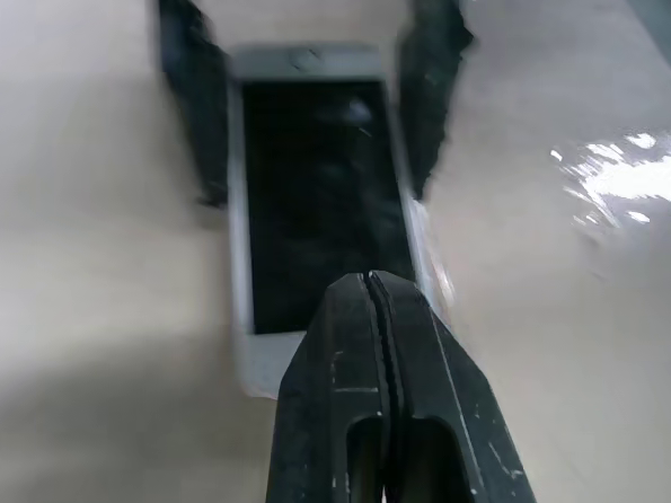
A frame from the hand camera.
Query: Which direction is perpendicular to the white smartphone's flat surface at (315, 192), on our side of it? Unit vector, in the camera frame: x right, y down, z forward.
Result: x=0.11, y=-0.40, z=-0.91
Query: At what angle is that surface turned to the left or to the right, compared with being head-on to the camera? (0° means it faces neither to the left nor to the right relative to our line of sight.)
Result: 5° right
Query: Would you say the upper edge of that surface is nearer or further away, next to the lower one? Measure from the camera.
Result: further away
